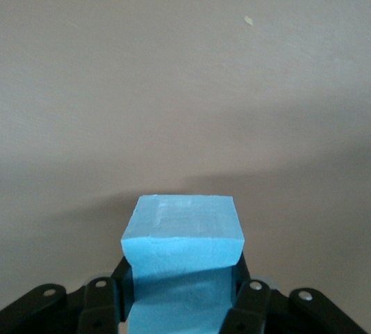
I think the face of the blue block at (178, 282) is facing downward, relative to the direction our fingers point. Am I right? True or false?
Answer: True
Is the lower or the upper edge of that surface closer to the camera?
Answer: The upper edge
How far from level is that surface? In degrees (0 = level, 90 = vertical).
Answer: 4 degrees
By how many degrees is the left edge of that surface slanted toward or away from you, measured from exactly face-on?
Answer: 0 degrees
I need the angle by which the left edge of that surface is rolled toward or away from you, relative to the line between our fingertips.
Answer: Toward me by 4 degrees
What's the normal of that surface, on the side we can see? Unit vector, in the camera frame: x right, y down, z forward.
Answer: (0.02, 0.24, -0.97)
